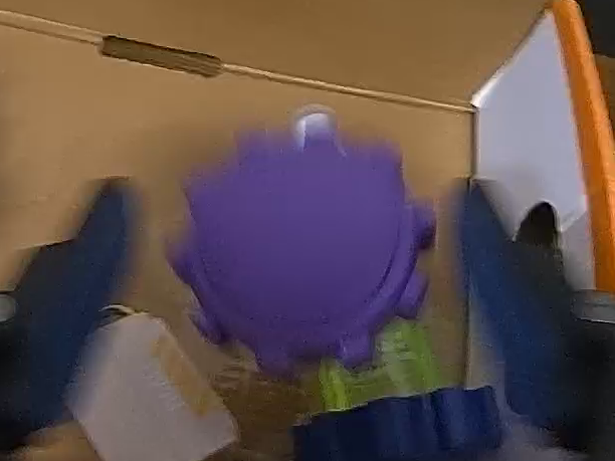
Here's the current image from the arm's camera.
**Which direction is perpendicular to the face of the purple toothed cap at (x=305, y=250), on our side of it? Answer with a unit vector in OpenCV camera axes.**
[0.04, -0.27, -0.96]

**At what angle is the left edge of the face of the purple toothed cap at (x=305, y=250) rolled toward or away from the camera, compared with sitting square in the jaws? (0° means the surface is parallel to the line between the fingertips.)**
Toward by 1 deg.

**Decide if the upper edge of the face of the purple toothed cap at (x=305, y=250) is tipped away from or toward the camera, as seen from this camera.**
Away.

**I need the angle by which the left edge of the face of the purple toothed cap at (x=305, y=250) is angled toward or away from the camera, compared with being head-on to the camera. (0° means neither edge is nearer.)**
Toward by 2 deg.

